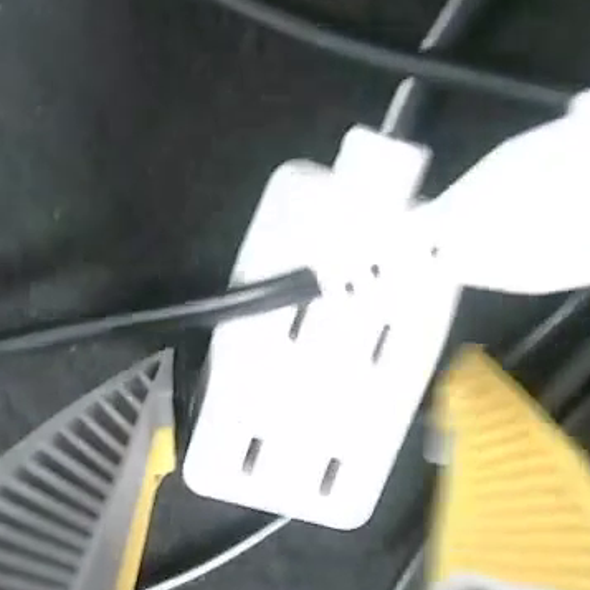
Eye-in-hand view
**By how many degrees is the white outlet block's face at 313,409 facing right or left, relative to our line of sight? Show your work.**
Normal (right, down, forward): (0.05, 0.36, -0.93)
Result: right by 4°

